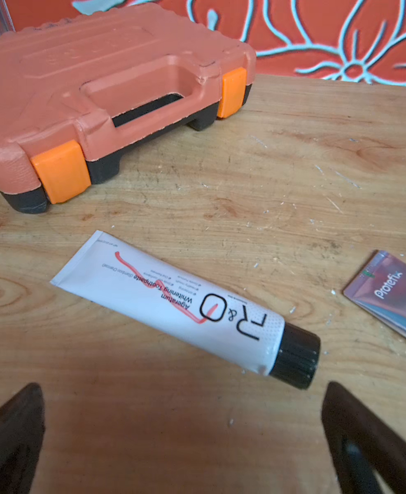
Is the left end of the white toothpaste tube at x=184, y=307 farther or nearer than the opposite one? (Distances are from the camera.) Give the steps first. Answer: Ends: left x=65, y=252; right x=316, y=368
Axis, right to left (right, down, forward): x=-0.90, y=-0.30, z=0.31
Result: farther
